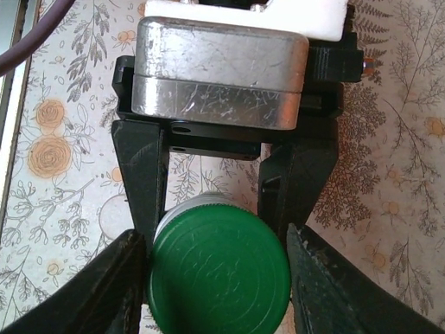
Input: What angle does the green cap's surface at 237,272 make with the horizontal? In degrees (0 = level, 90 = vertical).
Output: 10°
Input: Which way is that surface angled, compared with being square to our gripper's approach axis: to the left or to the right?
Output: To the right
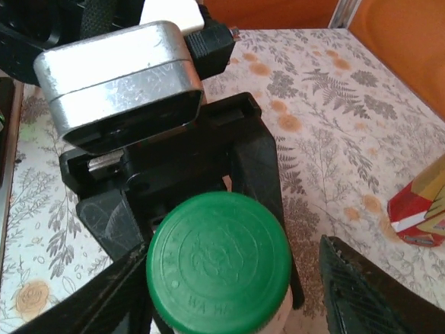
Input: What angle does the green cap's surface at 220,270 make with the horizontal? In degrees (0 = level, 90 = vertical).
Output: 15°
